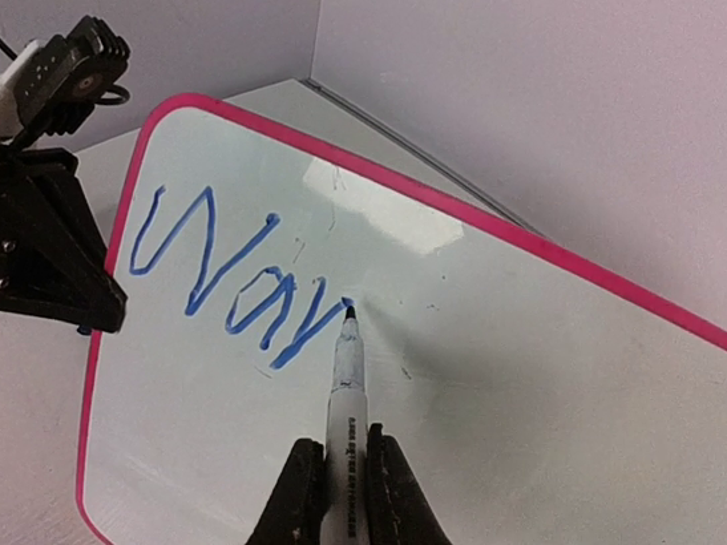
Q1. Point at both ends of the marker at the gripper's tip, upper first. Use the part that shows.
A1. (351, 306) and (341, 544)

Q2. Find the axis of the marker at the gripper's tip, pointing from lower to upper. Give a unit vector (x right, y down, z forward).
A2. (-0.01, -0.39, 0.92)

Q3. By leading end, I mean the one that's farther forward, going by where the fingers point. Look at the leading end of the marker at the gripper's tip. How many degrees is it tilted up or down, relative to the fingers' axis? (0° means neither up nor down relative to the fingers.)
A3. down by 9°

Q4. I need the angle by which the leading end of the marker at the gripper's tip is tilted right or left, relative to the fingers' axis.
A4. right by 2°

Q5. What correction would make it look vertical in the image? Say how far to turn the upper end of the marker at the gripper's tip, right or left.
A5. turn it left by 2°

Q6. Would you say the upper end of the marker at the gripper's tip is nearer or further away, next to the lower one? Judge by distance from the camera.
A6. further away

